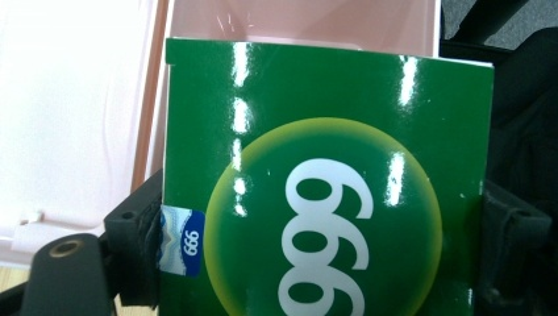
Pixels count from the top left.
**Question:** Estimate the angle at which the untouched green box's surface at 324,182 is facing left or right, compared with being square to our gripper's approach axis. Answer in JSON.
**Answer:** {"direction": "left", "degrees": 1}

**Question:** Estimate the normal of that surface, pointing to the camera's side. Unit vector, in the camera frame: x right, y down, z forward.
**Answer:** x=-0.02, y=0.05, z=-1.00

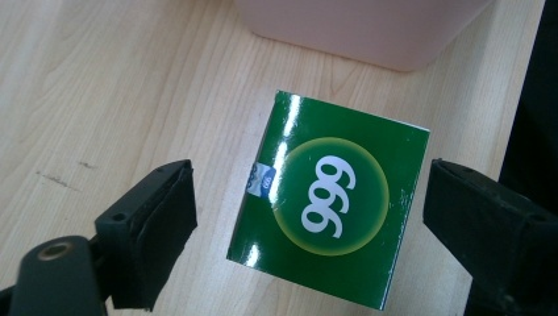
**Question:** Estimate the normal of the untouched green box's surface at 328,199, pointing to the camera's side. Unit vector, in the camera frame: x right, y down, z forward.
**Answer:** x=-0.08, y=-0.11, z=-0.99

